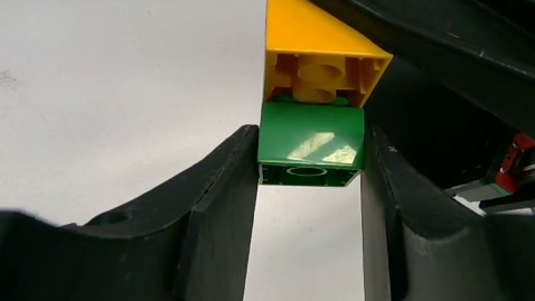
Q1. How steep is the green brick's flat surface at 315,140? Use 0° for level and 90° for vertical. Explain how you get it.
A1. Normal (right, down, forward): [-0.03, -0.18, -0.98]
Up: [0.49, -0.27, -0.83]
Result: 32°

